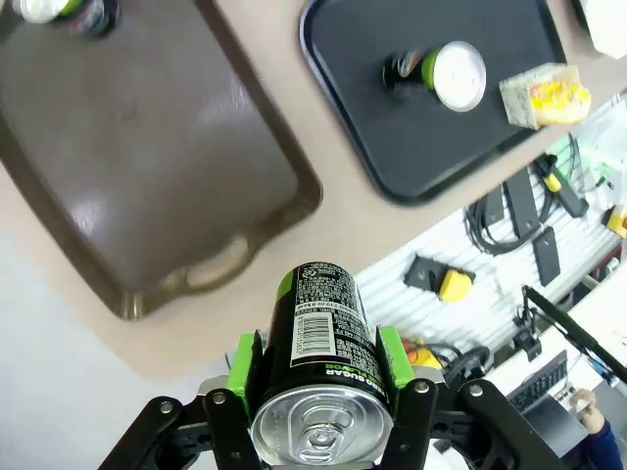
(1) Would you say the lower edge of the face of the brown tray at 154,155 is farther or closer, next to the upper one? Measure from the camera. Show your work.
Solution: Normal (right, down, forward): [0.18, 0.40, -0.90]
Result: farther
